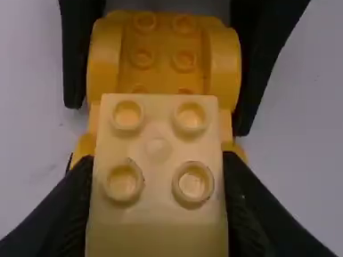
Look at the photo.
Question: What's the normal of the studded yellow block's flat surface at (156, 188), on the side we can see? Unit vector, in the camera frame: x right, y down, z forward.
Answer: (0.03, -0.26, -0.97)

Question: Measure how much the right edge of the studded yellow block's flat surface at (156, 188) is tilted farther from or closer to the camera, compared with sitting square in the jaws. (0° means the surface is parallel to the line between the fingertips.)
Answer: 0°

